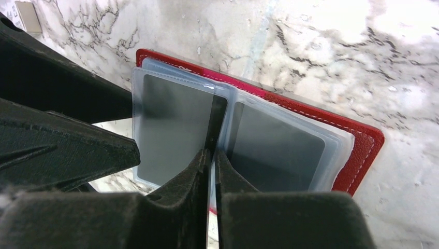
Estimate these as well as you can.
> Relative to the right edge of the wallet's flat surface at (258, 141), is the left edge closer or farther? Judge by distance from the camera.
Farther.
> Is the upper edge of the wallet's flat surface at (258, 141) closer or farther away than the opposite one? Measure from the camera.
Closer.
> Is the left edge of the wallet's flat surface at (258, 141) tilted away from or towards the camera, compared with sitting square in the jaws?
Away from the camera.
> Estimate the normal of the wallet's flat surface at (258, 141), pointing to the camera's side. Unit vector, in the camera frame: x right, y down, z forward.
[-0.48, 0.22, -0.85]
